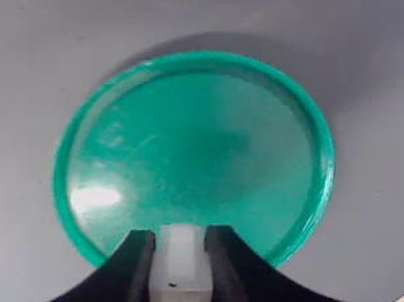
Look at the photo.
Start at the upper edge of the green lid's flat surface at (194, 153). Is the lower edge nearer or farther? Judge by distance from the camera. Farther.
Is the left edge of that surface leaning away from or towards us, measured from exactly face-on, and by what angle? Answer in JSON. {"direction": "towards", "degrees": 7}
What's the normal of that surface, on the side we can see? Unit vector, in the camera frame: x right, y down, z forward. x=0.14, y=0.28, z=-0.95
